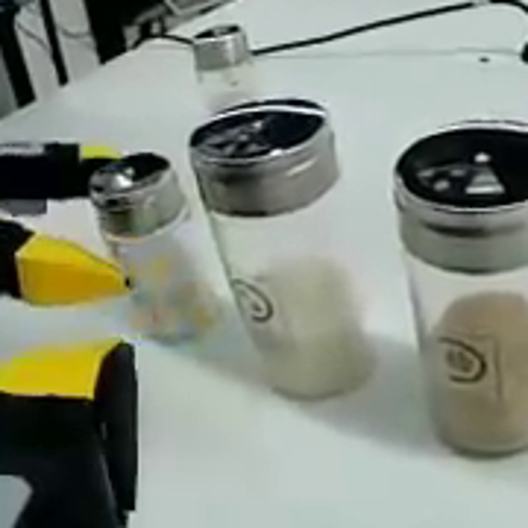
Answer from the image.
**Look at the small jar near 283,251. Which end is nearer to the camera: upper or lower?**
upper

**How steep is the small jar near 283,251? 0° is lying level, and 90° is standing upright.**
87 deg

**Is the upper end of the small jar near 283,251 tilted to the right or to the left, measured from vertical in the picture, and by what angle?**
left by 15 deg

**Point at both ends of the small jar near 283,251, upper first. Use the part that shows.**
248,103 and 325,397

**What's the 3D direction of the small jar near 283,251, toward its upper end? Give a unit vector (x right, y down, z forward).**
[-0.22, -0.81, -0.55]

